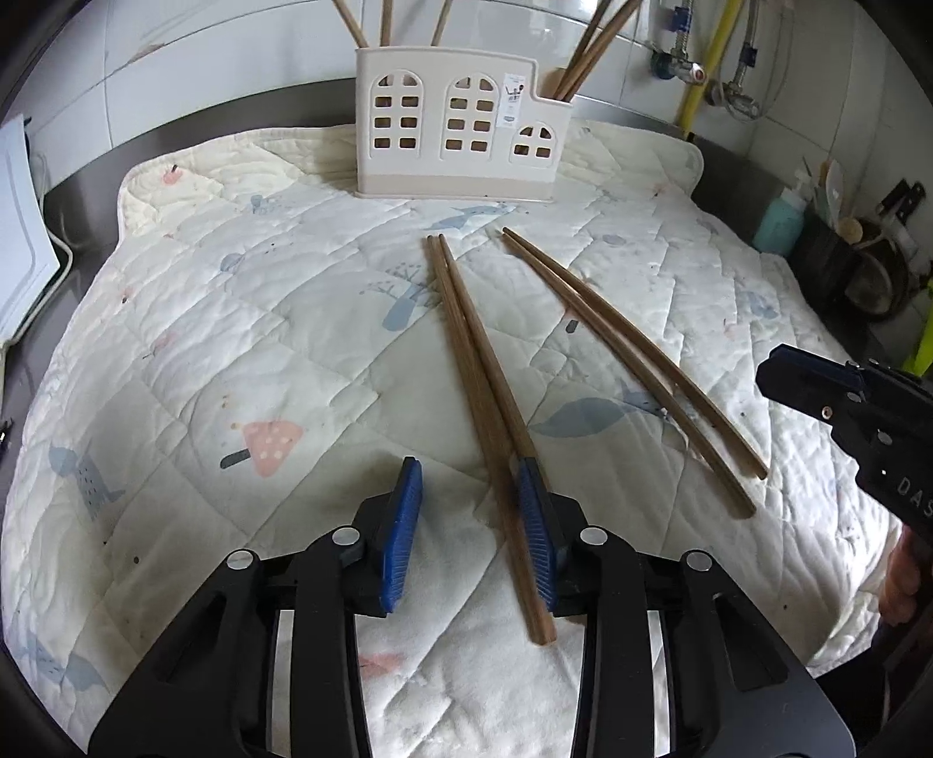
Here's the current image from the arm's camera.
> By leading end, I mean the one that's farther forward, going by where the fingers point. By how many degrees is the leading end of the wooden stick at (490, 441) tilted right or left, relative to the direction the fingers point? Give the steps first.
Ends: upper (434, 235); lower (544, 644)
Axis, lower to upper (right, down, forward): [-0.20, -0.78, 0.60]
Fingers: [0.00, -0.27, 0.96]
Result: 14° left.
